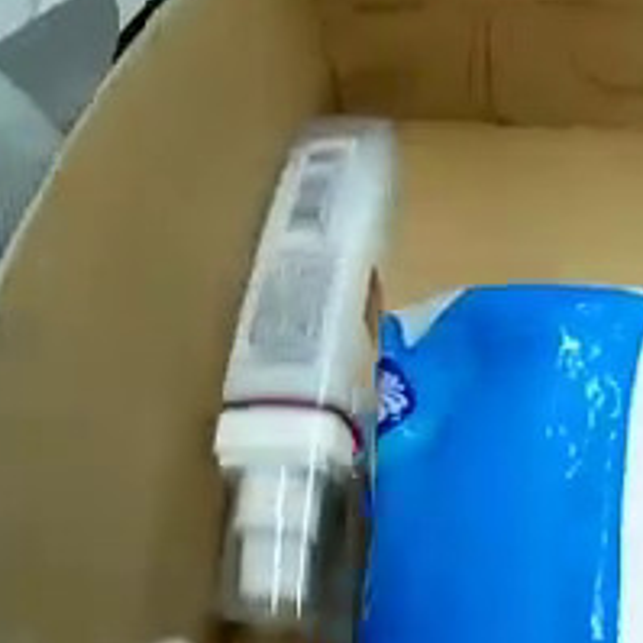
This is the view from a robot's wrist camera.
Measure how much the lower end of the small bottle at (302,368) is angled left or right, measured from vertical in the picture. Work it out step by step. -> Ends: lower (282,626); upper (354,116)
Result: 8° left
